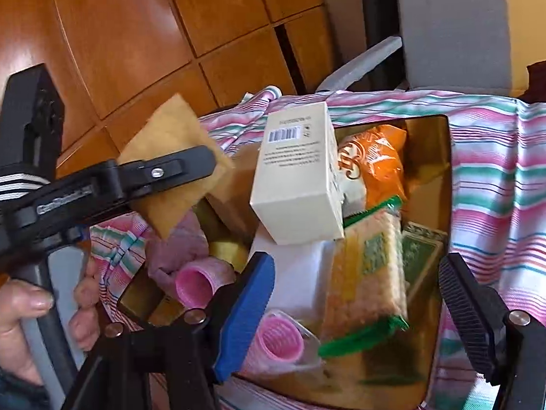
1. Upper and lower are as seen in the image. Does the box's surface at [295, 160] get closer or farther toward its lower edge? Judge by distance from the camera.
closer
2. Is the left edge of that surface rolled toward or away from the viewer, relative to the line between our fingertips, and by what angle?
8° away
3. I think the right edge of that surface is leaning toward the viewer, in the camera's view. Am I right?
yes
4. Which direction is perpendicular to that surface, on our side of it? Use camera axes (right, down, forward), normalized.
(-0.34, -0.57, -0.75)
